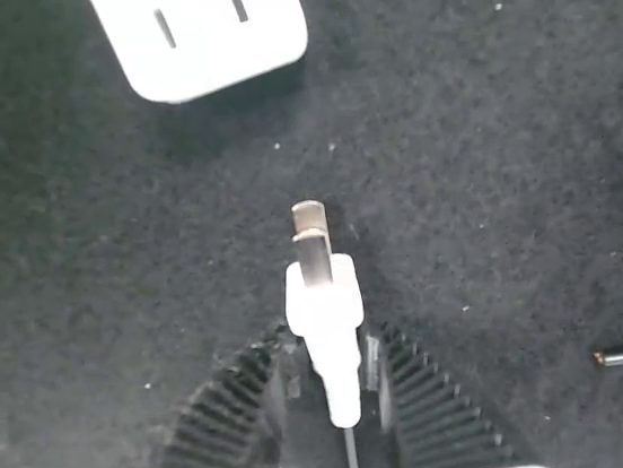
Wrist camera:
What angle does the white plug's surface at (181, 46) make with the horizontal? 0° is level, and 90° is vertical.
14 degrees

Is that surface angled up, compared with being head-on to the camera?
No

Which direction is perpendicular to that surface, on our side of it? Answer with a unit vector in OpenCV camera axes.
[0.01, 0.50, -0.87]

